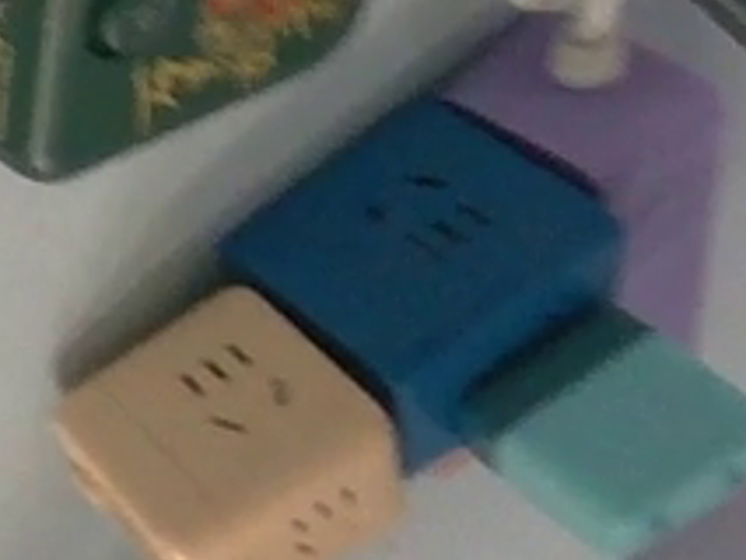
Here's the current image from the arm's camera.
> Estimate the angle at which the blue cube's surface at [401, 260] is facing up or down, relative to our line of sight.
30° up.
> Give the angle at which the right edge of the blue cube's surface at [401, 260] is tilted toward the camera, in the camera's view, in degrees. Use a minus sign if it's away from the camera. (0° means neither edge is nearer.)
4
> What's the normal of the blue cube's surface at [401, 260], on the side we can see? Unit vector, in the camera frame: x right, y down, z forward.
(-0.07, -0.49, -0.87)
